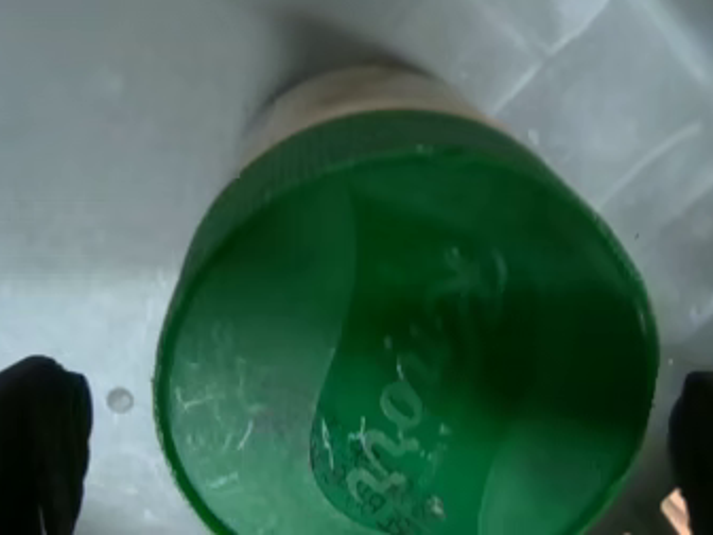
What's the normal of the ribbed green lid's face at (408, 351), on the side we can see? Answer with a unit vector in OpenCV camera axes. [0.01, 0.36, -0.93]
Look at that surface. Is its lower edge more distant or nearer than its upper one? More distant.
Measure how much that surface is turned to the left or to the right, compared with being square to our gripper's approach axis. Right by 2 deg.
